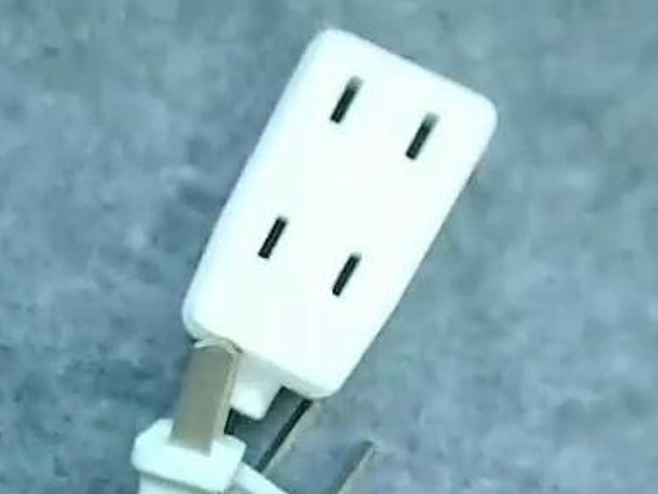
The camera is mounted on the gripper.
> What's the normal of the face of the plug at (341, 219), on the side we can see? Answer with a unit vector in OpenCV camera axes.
x=0.13, y=-0.19, z=-0.97
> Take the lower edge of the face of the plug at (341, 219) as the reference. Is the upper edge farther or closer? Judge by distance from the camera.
Farther
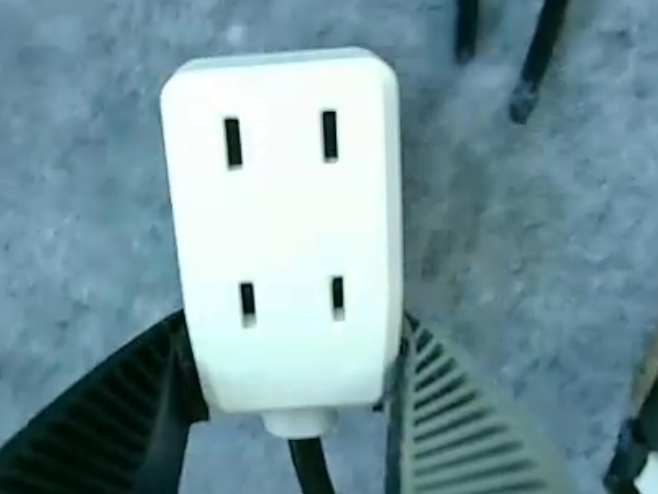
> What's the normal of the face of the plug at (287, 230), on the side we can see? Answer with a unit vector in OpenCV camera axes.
x=0.03, y=0.36, z=-0.93
